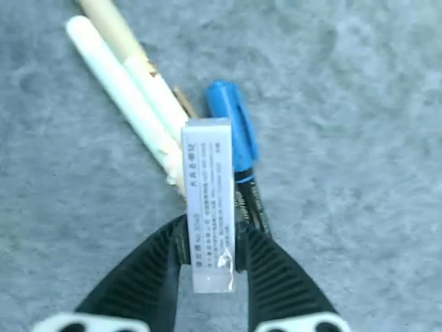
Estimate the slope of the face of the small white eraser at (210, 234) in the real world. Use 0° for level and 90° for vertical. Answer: 4 degrees
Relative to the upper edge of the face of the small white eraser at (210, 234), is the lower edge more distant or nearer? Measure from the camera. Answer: More distant
